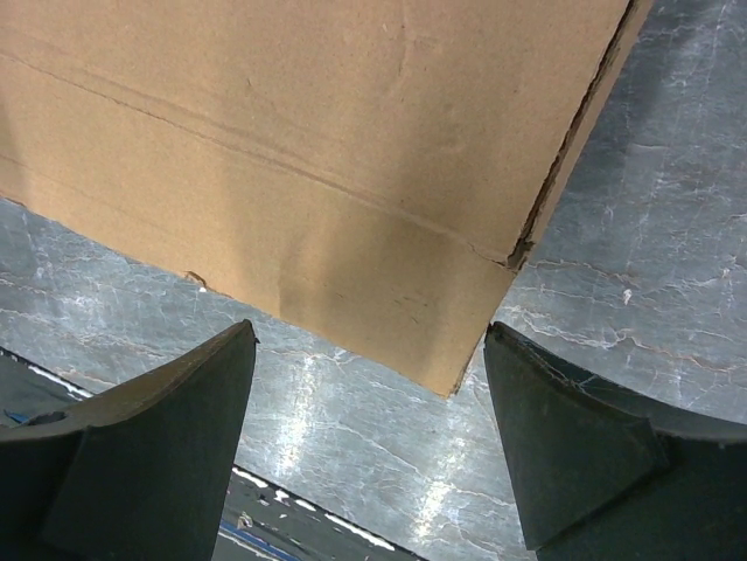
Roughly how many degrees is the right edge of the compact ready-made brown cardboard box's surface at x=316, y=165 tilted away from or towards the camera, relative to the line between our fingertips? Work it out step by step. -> Normal (right, down, forward): (-0.33, 0.39, -0.86)
Line between the fingertips: (1.00, 0.00, 0.01)
Result: Towards by 19 degrees
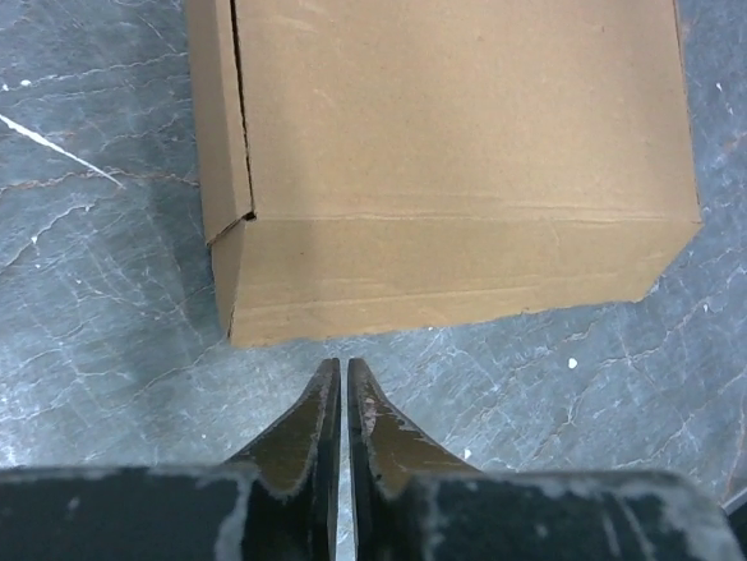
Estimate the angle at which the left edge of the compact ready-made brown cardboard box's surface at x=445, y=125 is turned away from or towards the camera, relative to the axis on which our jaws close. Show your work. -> Normal (right, down, forward): (0.49, -0.11, -0.87)
Line between the fingertips: (1.00, -0.01, 0.06)
Result: Towards by 26 degrees
